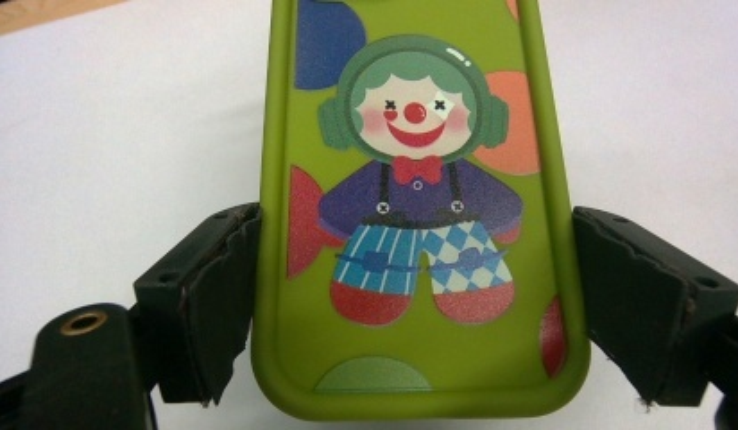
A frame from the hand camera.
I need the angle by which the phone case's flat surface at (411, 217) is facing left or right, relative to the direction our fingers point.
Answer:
Right by 1°
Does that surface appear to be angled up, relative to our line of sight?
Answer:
Yes
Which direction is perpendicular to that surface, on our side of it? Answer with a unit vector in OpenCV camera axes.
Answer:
(0.00, -0.25, -0.97)
